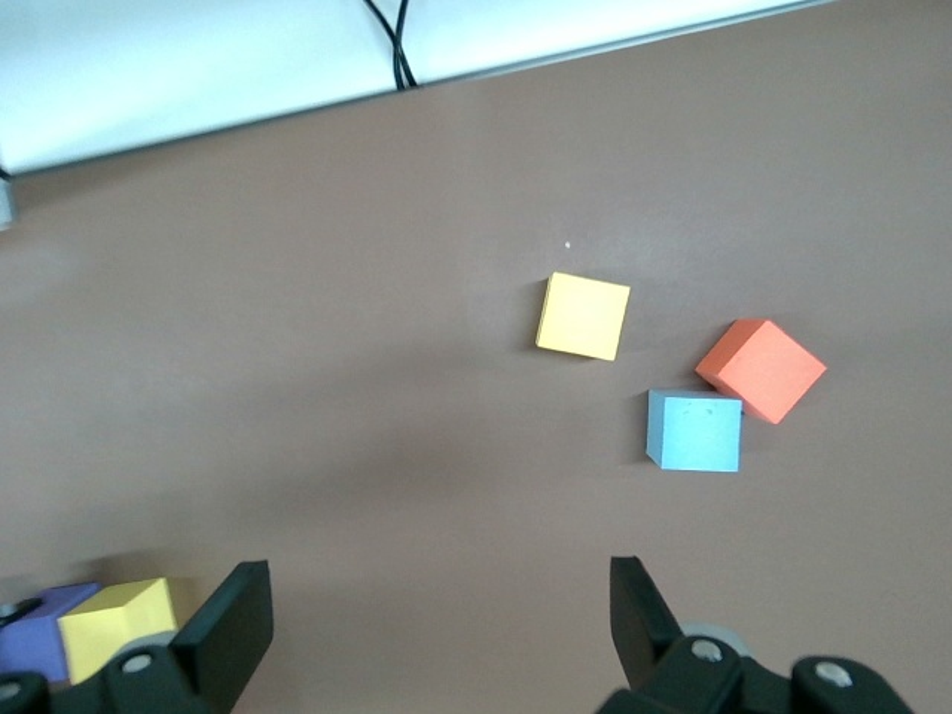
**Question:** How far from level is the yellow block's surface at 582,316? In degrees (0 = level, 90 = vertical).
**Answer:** 0 degrees

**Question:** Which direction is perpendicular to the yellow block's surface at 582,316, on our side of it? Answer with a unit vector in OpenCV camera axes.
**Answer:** [-0.07, 0.06, -1.00]

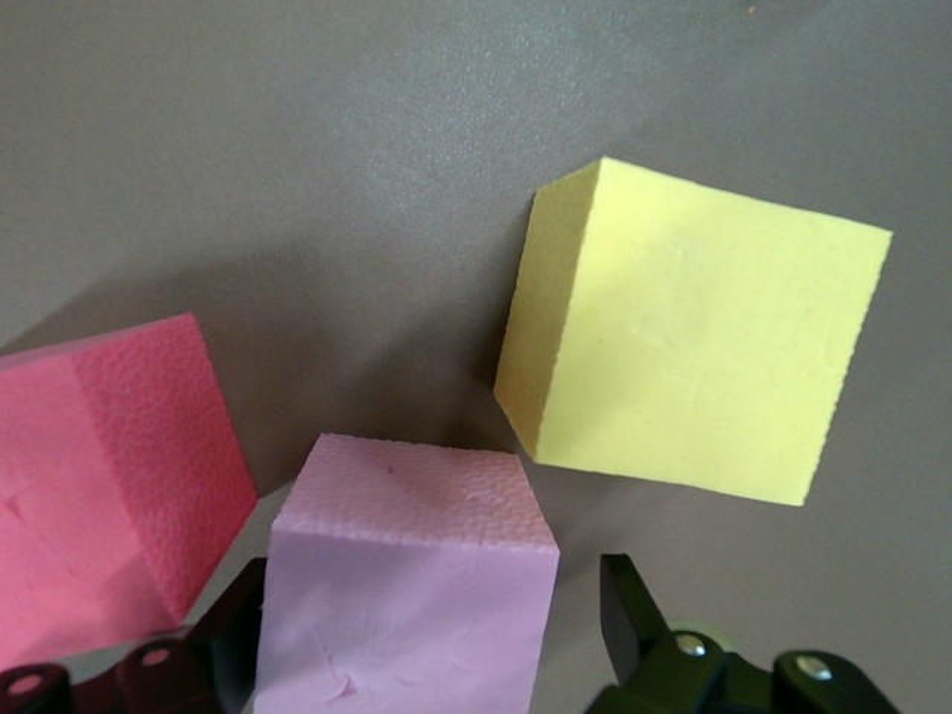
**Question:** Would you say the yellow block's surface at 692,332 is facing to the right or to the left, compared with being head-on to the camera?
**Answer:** To the right

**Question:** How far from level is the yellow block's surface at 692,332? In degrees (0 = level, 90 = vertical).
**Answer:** 1 degree

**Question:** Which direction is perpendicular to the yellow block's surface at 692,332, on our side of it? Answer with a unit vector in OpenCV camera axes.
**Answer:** [0.10, 0.18, -0.98]

